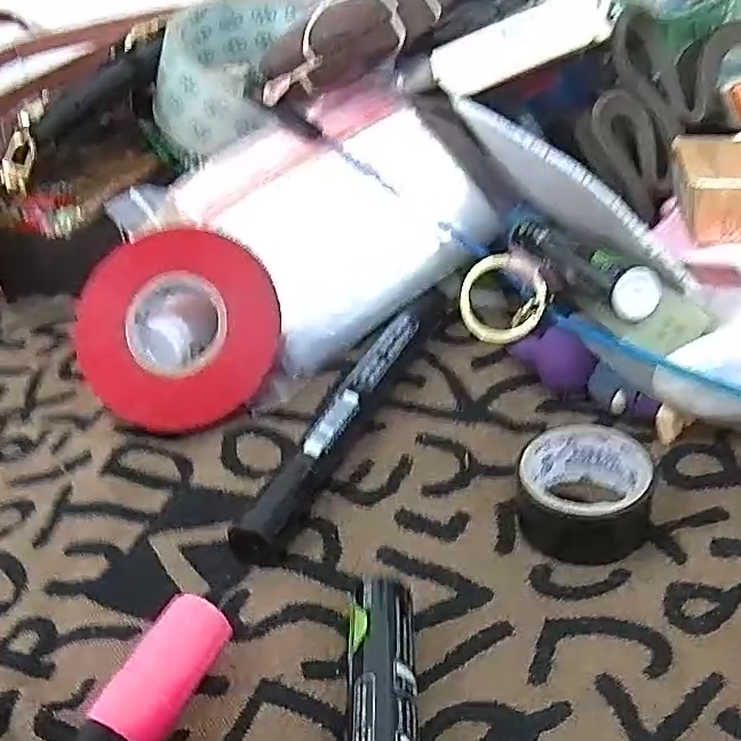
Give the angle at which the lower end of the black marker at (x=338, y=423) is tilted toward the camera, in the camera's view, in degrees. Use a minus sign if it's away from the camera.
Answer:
44
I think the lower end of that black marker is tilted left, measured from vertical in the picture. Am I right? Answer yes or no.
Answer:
yes
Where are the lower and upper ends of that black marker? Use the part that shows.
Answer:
(x=243, y=560) and (x=436, y=289)
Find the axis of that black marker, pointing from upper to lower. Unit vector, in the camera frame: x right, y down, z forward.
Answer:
[-0.40, 0.56, -0.72]
